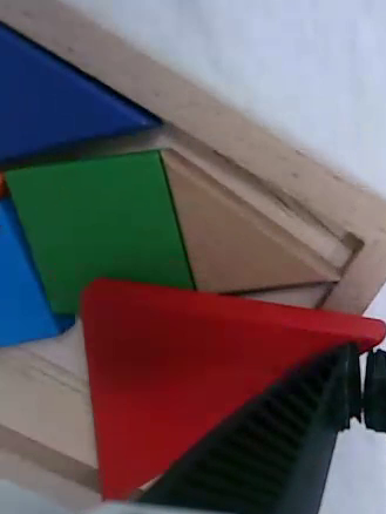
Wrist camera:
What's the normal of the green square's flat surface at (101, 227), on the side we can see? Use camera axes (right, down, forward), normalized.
x=-0.26, y=0.36, z=-0.89
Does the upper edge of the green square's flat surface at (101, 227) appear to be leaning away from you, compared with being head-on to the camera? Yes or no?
no
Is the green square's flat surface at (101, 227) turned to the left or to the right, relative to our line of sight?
left
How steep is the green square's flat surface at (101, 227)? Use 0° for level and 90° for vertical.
2 degrees
